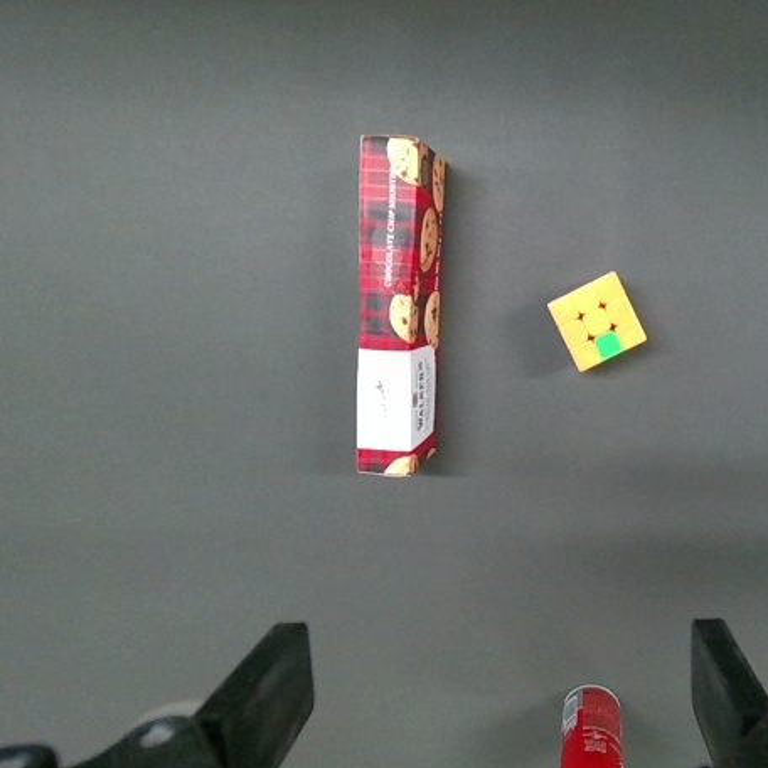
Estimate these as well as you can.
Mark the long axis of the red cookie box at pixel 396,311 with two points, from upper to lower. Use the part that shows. 399,135 and 395,475
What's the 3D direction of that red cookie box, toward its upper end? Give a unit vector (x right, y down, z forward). (0.01, -0.99, -0.12)
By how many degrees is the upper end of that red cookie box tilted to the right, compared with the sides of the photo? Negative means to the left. 1
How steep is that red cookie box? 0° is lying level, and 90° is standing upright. 0°
